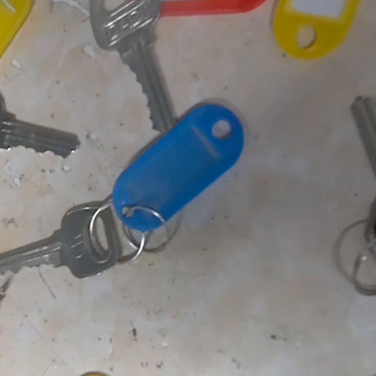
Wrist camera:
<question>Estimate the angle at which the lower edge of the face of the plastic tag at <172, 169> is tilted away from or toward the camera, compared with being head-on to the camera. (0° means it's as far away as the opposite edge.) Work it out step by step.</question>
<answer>Normal (right, down, forward): [-0.02, -0.06, -1.00]
Result: toward the camera by 5°</answer>
